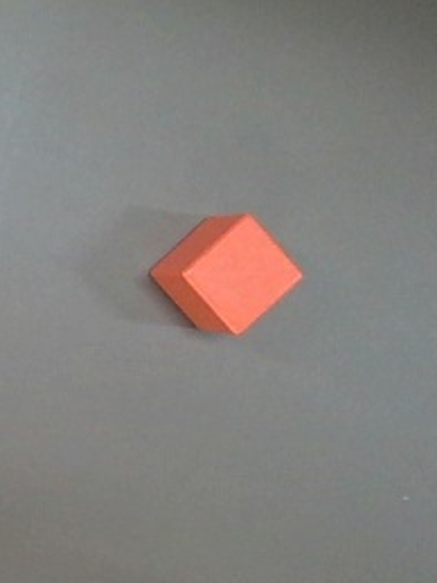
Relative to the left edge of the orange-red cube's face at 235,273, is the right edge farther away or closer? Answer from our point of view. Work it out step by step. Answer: Normal (right, down, forward): [0.43, 0.09, -0.90]
Result: Farther away
